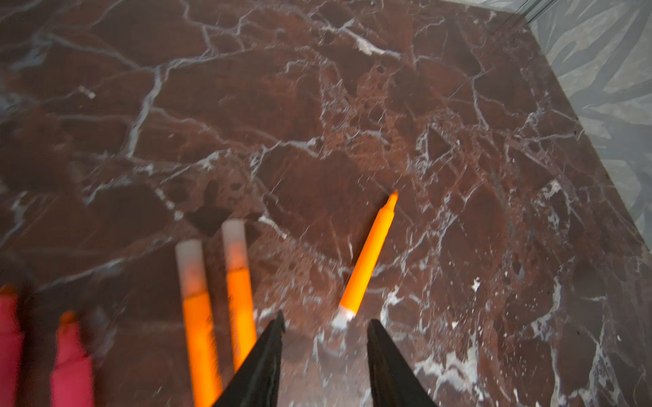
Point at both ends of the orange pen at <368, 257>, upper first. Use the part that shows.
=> <395, 190> and <339, 329>
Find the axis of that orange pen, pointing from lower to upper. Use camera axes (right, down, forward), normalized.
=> [0.46, -0.78, 0.42]
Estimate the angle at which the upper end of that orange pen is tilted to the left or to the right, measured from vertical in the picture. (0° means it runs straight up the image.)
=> 22° to the right
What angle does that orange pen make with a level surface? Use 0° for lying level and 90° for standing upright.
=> 1°
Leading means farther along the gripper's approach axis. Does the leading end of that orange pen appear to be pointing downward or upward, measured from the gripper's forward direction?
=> upward
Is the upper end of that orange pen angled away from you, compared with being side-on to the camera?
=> yes
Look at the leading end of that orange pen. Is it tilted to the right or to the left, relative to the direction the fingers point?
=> to the right
